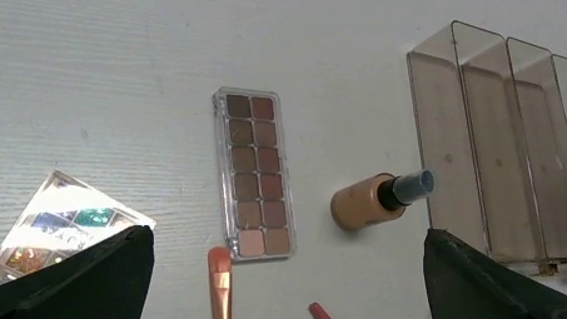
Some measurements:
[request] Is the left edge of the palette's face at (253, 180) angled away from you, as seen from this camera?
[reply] No
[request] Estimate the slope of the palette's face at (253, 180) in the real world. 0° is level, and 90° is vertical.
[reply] 1 degree
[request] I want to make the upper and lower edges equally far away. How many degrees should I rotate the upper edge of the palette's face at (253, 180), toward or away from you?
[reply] Turn it toward me by 15 degrees
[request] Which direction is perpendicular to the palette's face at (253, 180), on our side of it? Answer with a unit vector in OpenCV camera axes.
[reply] [0.47, -0.28, -0.84]
